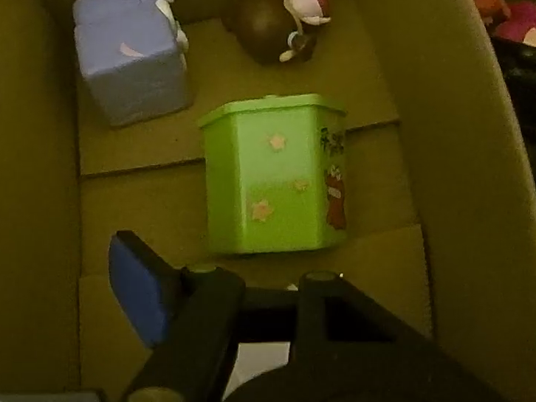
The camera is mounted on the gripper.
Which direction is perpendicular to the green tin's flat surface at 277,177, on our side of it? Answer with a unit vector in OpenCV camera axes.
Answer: [-0.03, -0.02, -1.00]
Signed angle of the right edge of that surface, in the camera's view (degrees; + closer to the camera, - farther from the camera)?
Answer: 1
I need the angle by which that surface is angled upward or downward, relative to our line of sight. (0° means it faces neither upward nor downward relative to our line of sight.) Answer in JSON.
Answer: {"direction": "up", "degrees": 3}
